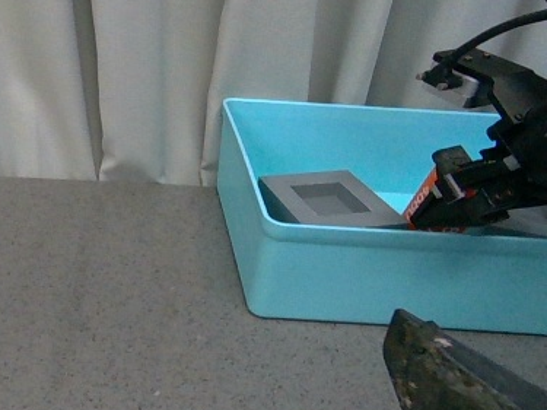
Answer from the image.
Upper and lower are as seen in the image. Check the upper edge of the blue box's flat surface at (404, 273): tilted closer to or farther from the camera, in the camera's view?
closer
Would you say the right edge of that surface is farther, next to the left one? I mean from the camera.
yes
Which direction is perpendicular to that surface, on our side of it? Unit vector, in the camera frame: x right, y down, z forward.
x=0.17, y=0.62, z=-0.76
